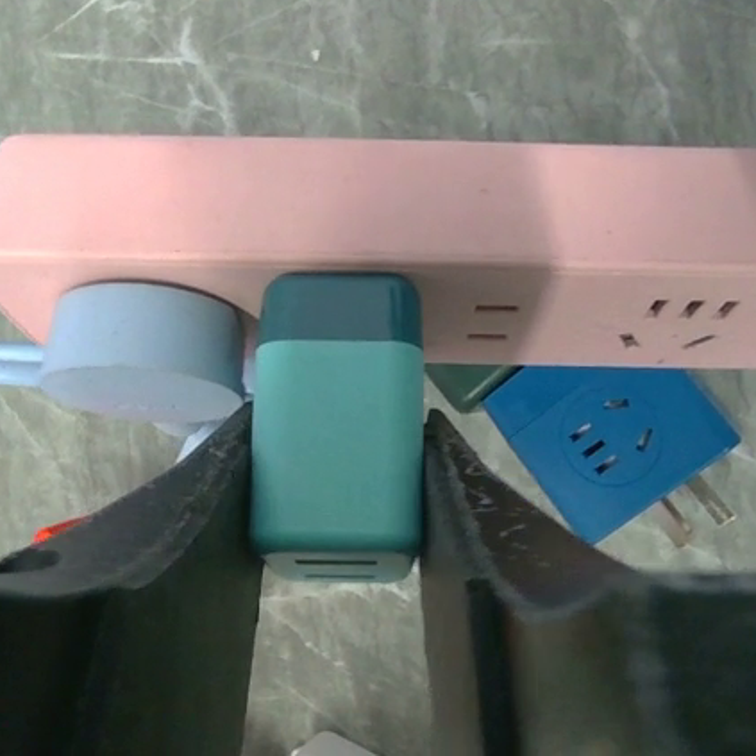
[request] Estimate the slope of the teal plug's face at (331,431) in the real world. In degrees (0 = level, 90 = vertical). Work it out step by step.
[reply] Normal (right, down, forward): [-0.06, -0.31, -0.95]
Up: [-0.41, 0.03, -0.91]
Result: 28°
